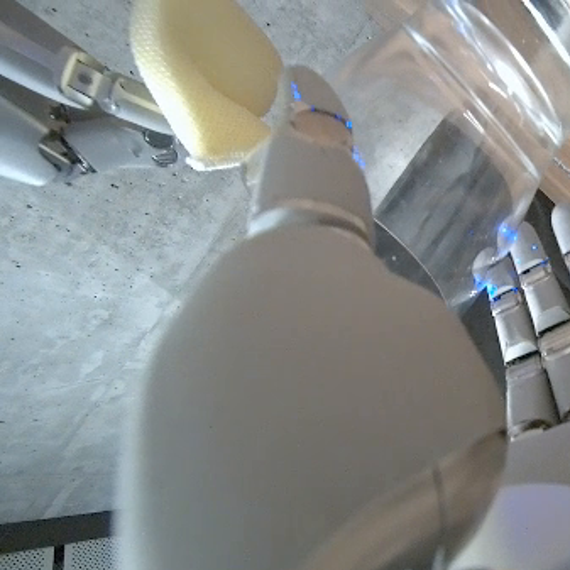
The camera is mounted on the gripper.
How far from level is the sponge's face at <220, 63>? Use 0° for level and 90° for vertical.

48 degrees.

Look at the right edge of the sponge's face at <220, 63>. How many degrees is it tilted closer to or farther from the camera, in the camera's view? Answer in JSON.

{"direction": "farther", "degrees": 34}

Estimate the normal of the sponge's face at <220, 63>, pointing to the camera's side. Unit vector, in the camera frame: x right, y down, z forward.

x=0.59, y=0.00, z=-0.81

